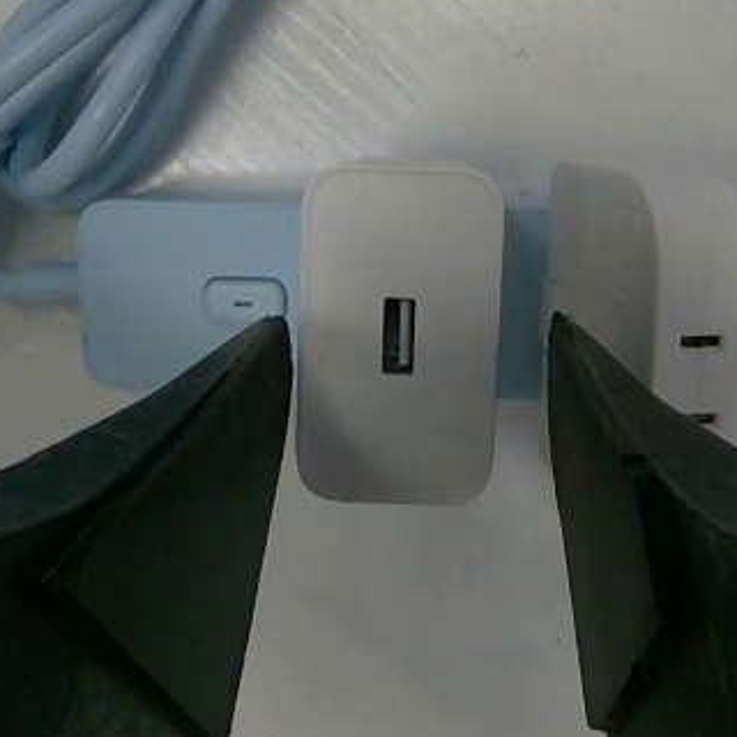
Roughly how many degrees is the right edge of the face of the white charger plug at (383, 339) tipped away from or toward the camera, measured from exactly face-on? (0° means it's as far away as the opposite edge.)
toward the camera by 6°
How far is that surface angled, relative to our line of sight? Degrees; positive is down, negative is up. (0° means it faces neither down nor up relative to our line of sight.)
16
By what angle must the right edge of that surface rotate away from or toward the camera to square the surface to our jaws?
turn it away from the camera by 1°
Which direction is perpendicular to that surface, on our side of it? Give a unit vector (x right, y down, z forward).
[-0.11, 0.31, -0.95]
